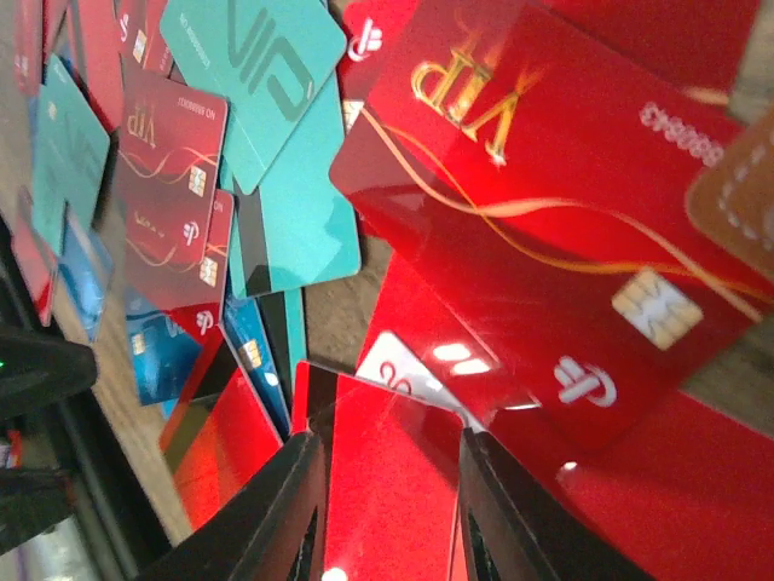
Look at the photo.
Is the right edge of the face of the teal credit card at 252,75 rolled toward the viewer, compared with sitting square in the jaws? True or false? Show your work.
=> Normal (right, down, forward): x=-0.63, y=0.05, z=-0.78
Line between the fingertips: x=1.00, y=0.00, z=-0.01
Result: True.
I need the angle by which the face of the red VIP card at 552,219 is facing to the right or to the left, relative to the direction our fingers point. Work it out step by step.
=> Normal (right, down, forward): x=-0.63, y=0.07, z=-0.77
Fingers: x=0.01, y=-0.42, z=0.91
Result: 40 degrees left.
